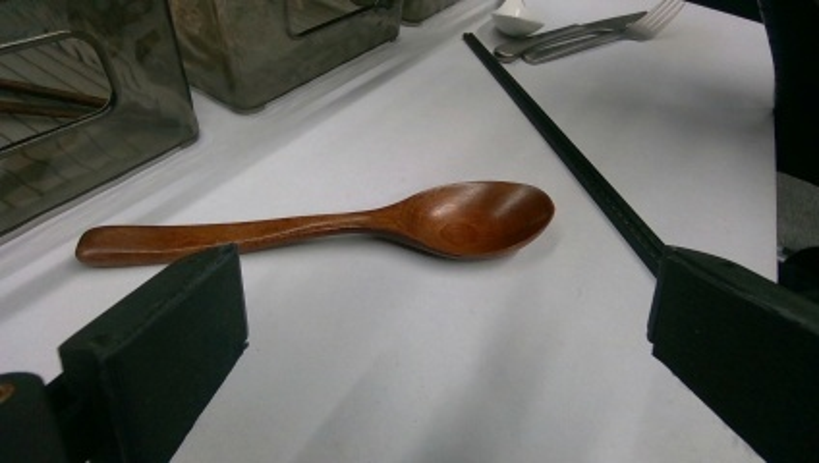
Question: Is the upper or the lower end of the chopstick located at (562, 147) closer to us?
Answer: Lower

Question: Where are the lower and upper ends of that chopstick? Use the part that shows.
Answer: (664, 267) and (465, 33)

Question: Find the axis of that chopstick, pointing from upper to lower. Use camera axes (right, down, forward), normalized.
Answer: [0.30, 0.74, -0.60]

